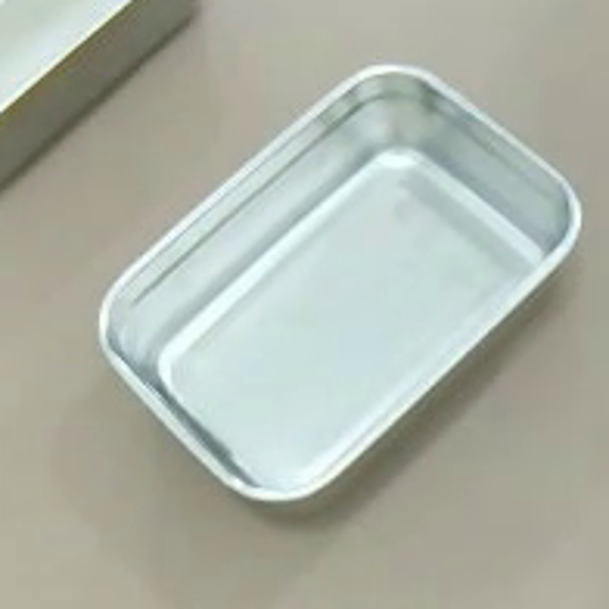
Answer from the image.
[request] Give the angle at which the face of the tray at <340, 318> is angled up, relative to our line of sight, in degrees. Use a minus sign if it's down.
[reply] 25
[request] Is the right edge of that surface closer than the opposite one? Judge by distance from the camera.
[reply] yep
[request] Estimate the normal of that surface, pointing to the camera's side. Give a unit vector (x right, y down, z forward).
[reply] (-0.16, -0.43, -0.89)
